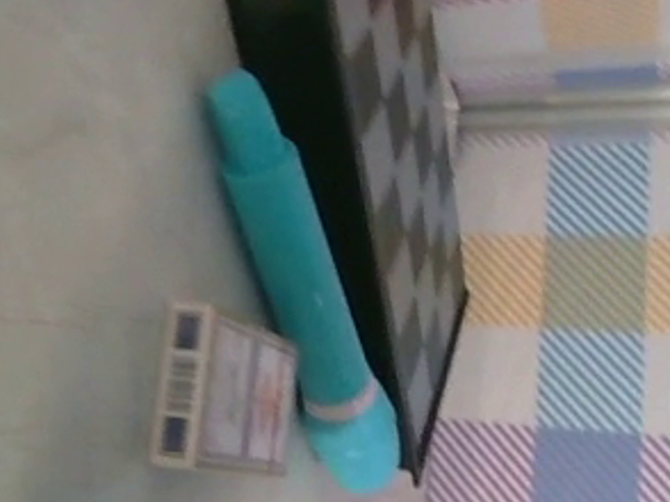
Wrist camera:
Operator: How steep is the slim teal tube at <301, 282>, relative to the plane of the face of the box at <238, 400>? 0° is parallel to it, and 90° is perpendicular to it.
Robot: 4 degrees
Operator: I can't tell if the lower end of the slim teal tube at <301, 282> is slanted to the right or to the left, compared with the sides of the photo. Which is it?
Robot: Right
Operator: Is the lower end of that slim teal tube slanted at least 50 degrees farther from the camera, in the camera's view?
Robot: No
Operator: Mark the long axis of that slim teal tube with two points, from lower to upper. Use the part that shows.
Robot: <377, 488> and <225, 75>
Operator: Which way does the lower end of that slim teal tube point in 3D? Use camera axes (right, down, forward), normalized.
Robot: [0.26, 0.79, 0.55]
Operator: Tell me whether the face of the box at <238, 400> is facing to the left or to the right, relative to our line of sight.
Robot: Right
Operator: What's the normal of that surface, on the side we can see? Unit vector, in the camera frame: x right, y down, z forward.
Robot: [0.94, 0.00, -0.33]
